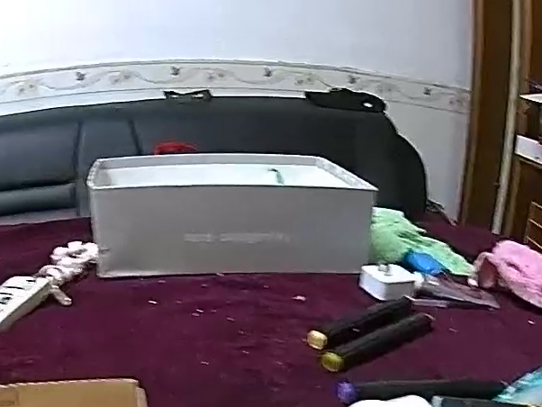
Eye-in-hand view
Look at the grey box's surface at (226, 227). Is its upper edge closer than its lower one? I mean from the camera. yes
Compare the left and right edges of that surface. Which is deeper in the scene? right
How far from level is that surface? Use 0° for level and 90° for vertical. 89 degrees
